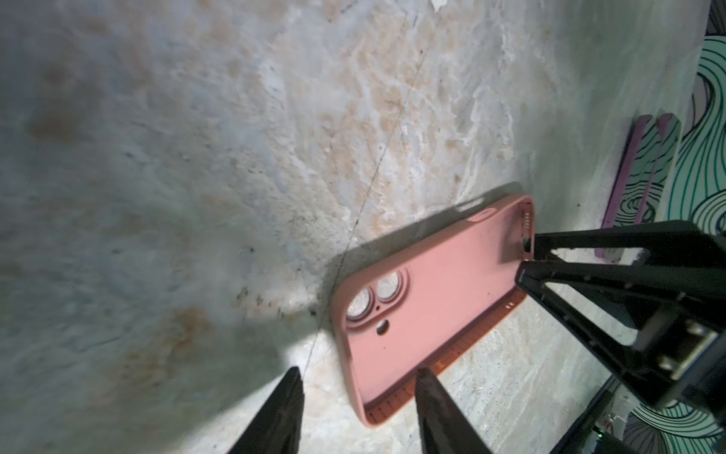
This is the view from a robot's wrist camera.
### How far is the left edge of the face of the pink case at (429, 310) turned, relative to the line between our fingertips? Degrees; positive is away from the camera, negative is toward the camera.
-31

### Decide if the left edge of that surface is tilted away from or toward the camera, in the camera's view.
toward the camera

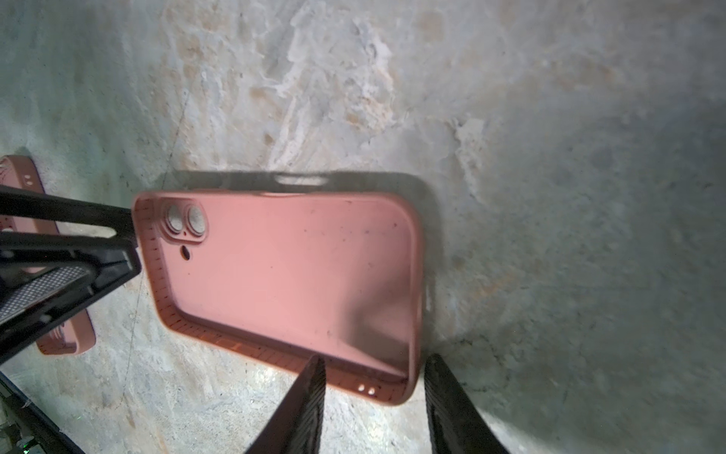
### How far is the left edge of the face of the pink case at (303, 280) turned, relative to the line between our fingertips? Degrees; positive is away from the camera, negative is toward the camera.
22

